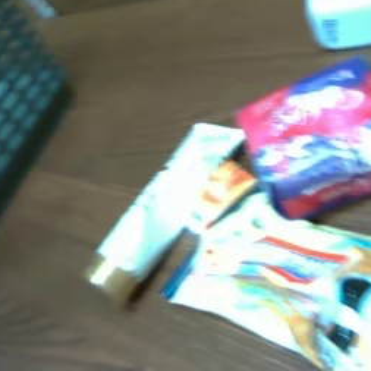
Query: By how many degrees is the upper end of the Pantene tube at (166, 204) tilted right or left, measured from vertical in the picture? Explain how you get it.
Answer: Ends: upper (226, 120); lower (102, 292)
Result: 36 deg right
